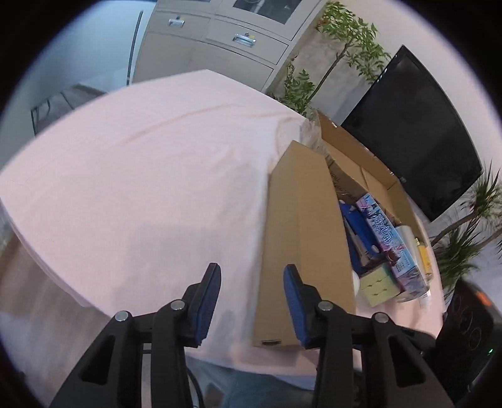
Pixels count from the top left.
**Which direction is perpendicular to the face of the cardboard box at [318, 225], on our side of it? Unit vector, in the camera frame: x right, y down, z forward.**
[0.32, -0.62, -0.71]

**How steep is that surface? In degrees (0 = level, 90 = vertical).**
6 degrees

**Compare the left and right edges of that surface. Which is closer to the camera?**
the left edge

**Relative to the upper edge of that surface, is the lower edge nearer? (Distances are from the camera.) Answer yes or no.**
yes

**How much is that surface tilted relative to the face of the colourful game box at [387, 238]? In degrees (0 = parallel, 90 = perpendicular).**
73 degrees

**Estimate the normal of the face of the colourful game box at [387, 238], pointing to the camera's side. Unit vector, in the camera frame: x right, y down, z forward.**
[-0.79, -0.52, -0.32]

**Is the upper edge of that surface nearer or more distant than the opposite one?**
more distant

